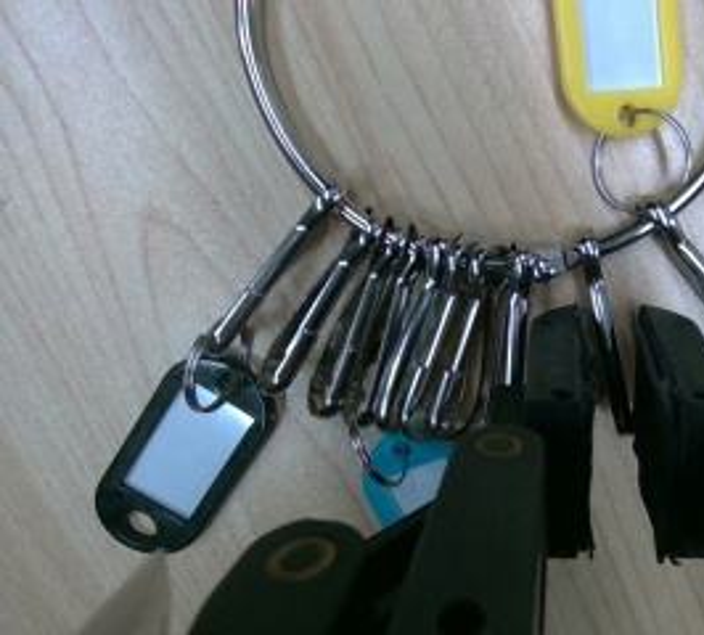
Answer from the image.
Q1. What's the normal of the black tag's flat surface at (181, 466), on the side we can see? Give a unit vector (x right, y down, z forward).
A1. [-0.29, 0.25, -0.92]

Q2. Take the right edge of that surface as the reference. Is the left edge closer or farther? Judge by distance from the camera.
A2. Farther

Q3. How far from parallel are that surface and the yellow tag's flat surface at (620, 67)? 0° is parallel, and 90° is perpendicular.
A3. 5°

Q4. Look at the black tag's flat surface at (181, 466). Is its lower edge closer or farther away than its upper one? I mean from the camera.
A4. Farther away

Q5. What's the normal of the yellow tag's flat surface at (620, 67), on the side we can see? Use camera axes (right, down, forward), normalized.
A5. [-0.25, 0.19, -0.95]

